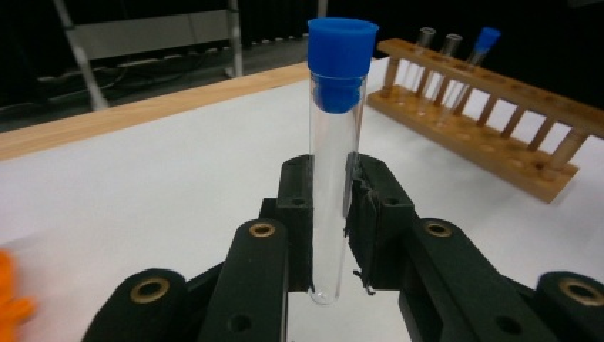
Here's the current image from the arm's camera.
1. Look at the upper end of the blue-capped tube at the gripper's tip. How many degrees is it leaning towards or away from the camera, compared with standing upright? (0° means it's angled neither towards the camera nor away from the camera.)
away by 6°
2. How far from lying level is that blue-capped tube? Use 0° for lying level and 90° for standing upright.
82°
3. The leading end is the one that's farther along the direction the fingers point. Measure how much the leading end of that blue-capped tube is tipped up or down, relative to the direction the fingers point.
down by 75°
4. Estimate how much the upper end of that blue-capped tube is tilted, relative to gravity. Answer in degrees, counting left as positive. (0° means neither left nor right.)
5
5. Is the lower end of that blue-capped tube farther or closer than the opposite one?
farther
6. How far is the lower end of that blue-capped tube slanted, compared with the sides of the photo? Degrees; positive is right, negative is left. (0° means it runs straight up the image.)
-4
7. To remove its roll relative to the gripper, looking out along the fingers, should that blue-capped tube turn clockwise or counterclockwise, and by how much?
0°
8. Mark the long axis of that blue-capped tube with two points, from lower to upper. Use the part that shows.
(324, 304) and (343, 17)
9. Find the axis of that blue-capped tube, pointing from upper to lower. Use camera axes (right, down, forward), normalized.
(0.00, 0.84, 0.55)
